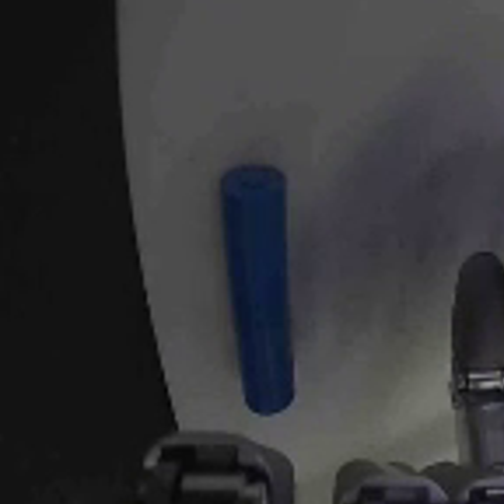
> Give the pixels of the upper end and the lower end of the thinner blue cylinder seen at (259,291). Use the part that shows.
(252,165) and (273,414)
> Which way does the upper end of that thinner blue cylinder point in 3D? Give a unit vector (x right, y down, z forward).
x=-0.10, y=-0.89, z=-0.44
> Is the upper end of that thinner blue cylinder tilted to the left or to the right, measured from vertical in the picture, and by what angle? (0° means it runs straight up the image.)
Left by 5 degrees
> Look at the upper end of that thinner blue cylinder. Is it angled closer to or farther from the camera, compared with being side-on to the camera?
Closer
